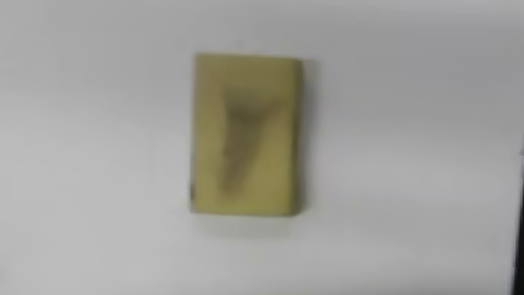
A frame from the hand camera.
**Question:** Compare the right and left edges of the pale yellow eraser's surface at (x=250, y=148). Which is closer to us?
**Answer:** The right edge.

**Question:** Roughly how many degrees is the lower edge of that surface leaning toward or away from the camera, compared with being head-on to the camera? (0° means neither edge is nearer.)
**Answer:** 6° toward the camera.

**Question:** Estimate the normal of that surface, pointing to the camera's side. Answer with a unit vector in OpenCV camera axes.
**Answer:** [-0.19, -0.11, -0.98]

